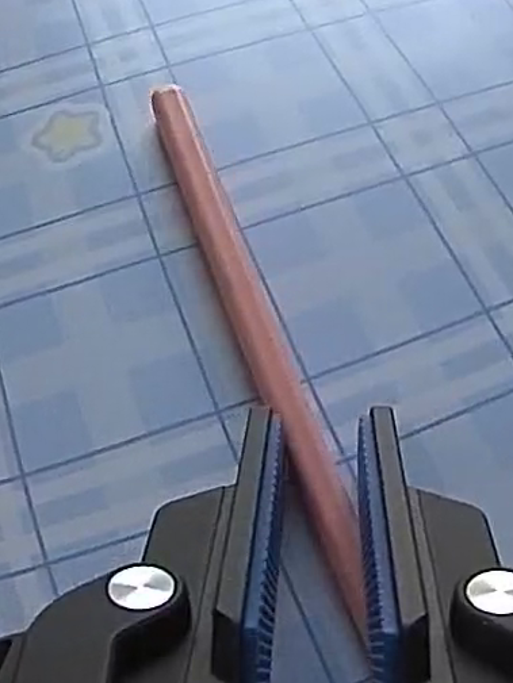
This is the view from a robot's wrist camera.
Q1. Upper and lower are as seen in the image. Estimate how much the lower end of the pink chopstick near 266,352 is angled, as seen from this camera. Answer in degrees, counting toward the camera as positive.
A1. 29

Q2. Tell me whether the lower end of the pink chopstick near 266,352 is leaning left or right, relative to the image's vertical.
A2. right

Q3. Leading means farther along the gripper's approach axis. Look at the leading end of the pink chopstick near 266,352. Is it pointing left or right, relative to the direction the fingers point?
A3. left

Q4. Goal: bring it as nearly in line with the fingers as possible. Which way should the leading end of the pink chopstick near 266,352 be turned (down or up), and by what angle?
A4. turn it 39 degrees down

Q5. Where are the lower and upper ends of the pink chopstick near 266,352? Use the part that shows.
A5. 377,613 and 161,86

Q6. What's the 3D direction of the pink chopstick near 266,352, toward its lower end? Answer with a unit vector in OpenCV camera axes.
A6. (0.33, 0.83, -0.45)

